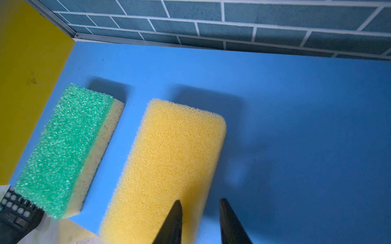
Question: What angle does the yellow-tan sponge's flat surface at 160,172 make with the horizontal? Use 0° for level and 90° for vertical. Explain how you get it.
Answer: Normal (right, down, forward): (-0.24, -0.29, -0.93)
Up: (-0.24, -0.28, -0.93)
Result: 0 degrees

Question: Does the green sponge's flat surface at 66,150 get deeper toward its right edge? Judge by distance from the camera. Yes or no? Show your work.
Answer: Normal (right, down, forward): (-0.25, -0.27, -0.93)
Result: no

